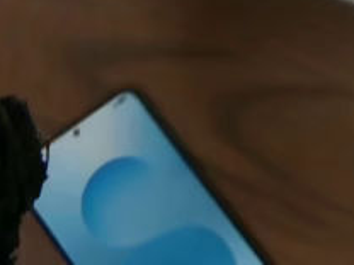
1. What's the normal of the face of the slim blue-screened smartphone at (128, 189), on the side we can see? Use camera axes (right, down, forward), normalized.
(0.15, -0.14, -0.98)
